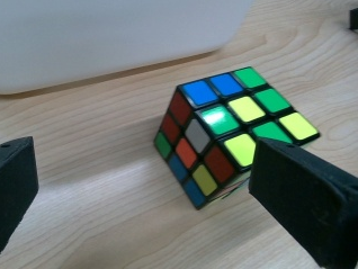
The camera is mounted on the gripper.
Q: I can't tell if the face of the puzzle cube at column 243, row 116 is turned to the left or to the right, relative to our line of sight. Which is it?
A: right
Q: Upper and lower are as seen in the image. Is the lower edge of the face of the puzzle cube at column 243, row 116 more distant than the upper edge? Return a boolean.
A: false
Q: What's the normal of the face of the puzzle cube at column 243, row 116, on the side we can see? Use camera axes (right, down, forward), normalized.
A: (0.29, -0.54, -0.79)
